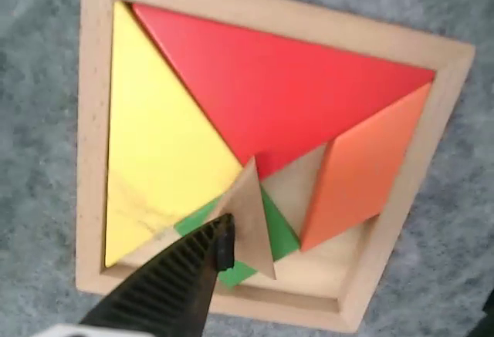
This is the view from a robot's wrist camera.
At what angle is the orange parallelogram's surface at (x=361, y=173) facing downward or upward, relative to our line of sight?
24 deg down

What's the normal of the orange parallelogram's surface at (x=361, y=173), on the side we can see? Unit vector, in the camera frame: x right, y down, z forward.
(-0.02, 0.38, -0.93)

